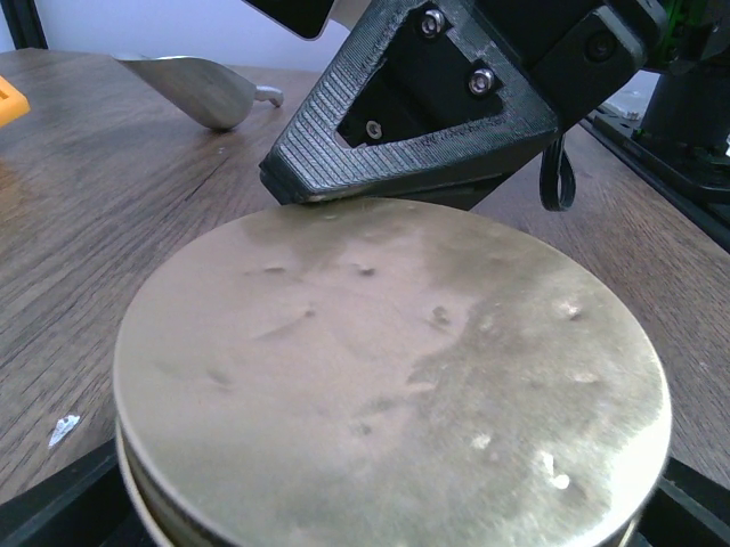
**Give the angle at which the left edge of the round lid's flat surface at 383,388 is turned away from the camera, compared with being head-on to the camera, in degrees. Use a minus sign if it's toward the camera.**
-5

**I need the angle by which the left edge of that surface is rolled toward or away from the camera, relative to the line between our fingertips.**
toward by 4 deg

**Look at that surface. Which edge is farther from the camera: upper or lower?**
upper

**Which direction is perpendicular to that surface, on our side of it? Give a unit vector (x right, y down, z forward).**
x=0.04, y=-0.80, z=-0.60

